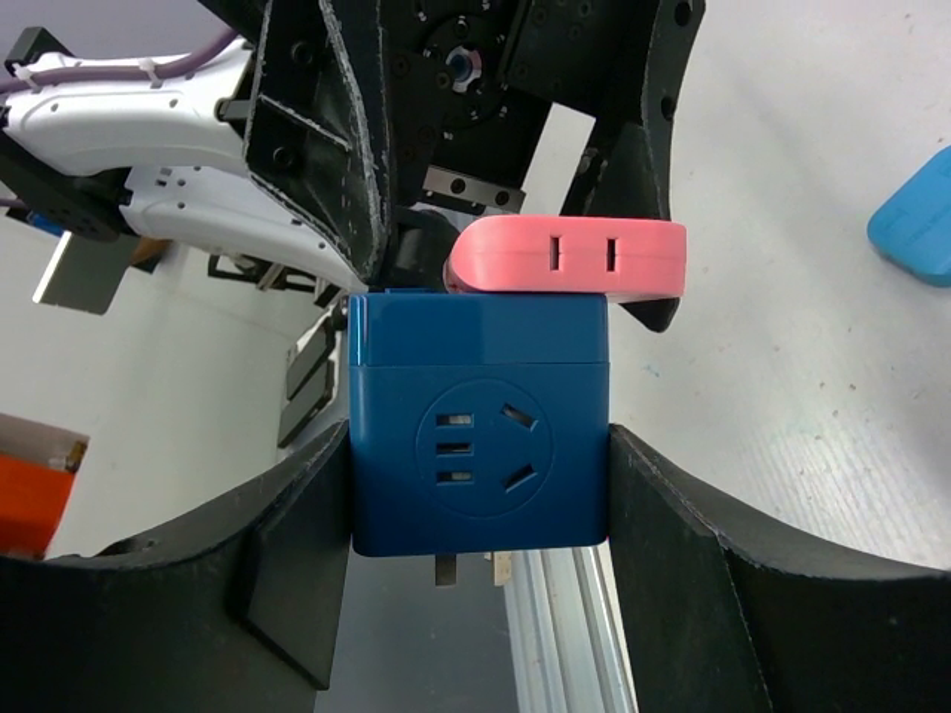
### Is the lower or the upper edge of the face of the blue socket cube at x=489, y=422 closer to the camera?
The upper edge

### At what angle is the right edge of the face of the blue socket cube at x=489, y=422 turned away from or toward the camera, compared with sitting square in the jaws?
7° away from the camera

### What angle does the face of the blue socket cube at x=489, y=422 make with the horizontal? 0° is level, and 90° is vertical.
64°

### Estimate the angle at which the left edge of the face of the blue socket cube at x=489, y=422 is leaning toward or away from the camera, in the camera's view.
7° toward the camera

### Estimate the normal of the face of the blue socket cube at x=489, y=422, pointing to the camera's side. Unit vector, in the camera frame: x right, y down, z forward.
x=0.10, y=0.09, z=-0.99

